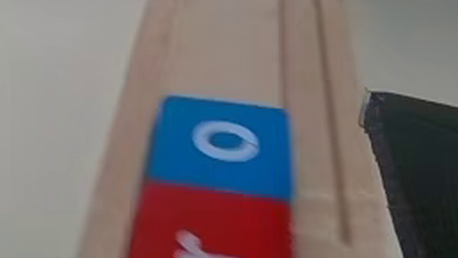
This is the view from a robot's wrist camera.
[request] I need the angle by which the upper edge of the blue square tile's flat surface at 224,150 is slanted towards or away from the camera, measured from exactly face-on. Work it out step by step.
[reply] Normal (right, down, forward): (0.13, -0.77, -0.63)
Result: 49° away from the camera.
